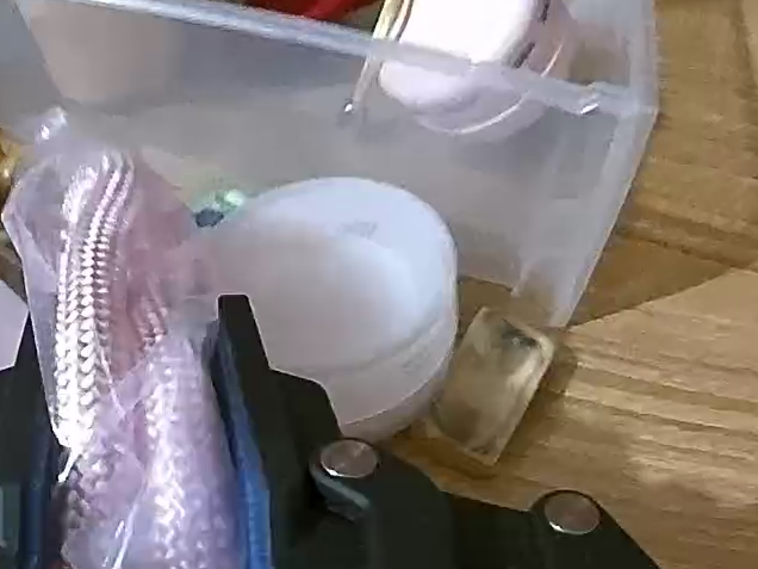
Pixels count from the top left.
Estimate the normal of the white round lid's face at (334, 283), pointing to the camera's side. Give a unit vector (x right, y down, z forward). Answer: [-0.06, -0.60, -0.80]
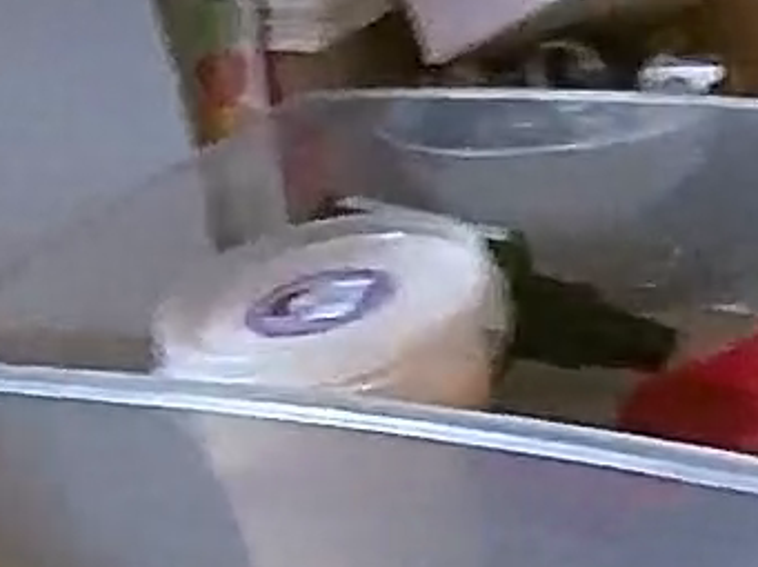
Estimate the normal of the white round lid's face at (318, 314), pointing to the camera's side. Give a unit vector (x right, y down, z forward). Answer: [-0.23, -0.88, -0.42]
